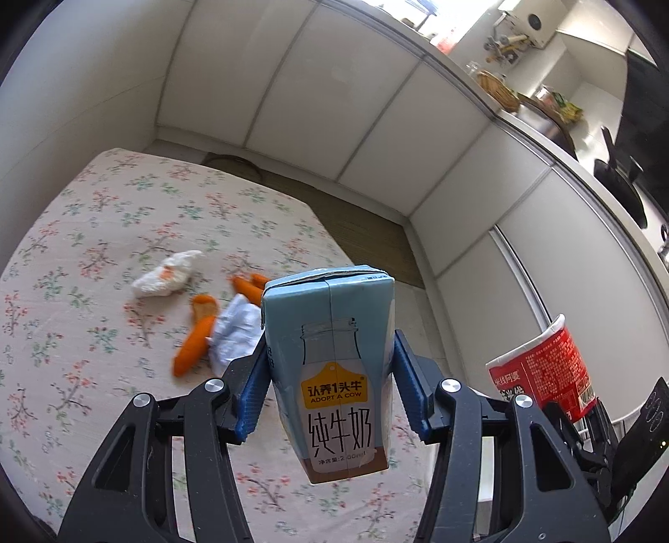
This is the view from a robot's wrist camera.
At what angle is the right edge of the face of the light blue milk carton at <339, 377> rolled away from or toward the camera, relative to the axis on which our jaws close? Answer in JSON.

{"direction": "away", "degrees": 7}

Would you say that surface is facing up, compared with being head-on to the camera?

Nope.

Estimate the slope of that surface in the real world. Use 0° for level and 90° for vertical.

50°.

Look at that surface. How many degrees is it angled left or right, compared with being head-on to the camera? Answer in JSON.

{"direction": "right", "degrees": 10}

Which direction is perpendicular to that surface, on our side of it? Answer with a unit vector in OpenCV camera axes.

(0.13, 0.17, -0.98)

